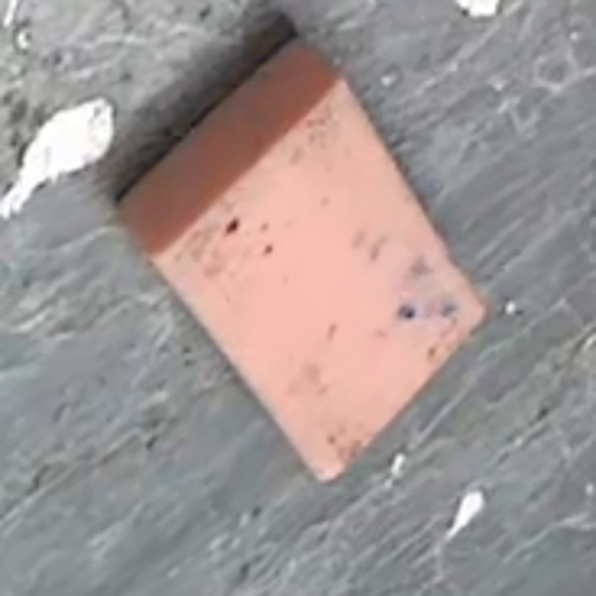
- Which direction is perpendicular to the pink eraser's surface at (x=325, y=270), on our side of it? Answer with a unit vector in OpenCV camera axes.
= [0.52, 0.54, -0.66]
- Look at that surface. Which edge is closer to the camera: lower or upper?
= Upper
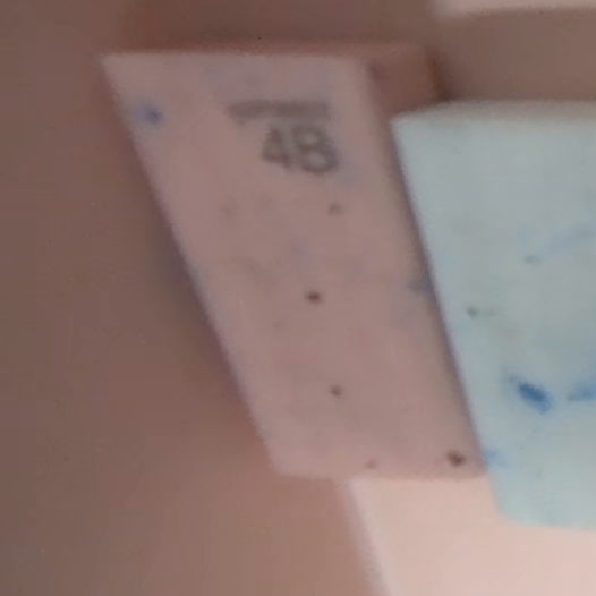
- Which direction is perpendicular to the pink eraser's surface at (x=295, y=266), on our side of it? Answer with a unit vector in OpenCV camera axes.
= [-0.60, 0.44, -0.67]
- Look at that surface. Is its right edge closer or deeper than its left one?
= Closer
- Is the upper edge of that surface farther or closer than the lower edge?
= Closer
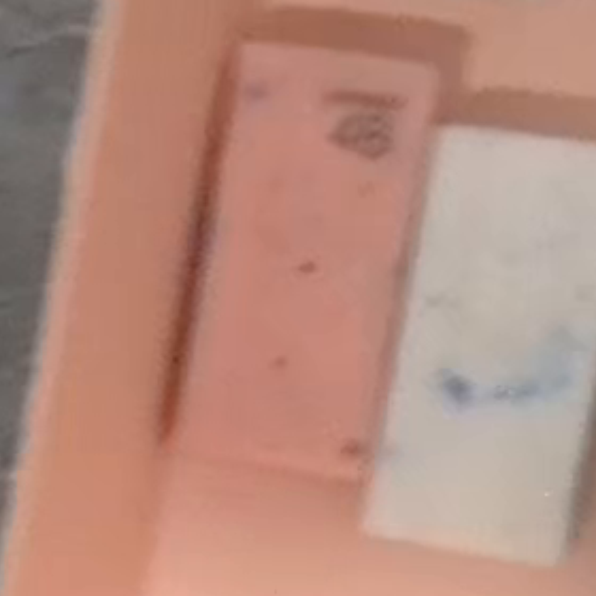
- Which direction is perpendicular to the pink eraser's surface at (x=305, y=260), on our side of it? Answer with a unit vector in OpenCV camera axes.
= [-0.07, -0.23, -0.97]
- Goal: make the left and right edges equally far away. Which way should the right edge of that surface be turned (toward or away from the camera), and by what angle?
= Turn it 4° away from the camera
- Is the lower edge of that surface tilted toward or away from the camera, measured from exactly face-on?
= Toward
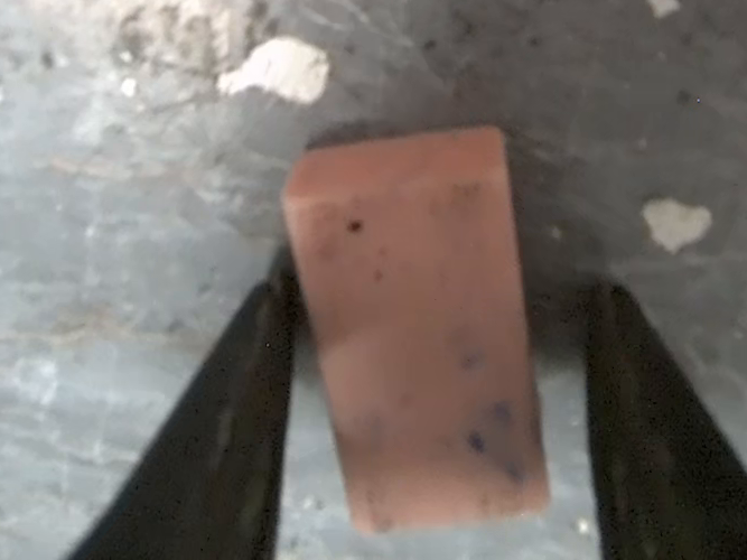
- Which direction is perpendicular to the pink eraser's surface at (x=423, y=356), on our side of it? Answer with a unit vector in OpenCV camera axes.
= [-0.08, 0.62, -0.78]
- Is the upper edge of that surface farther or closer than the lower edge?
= Closer
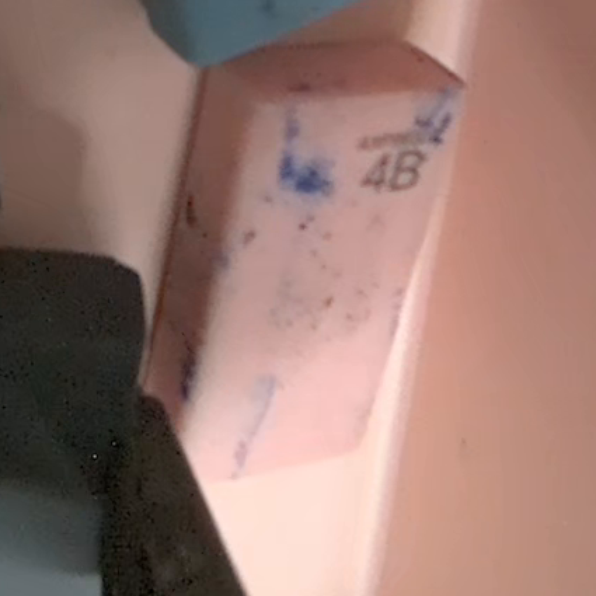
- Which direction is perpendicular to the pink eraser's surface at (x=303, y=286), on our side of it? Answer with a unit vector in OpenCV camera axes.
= [0.48, 0.64, -0.60]
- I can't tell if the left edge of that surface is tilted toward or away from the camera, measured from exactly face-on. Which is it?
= Toward
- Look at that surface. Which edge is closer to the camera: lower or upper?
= Upper
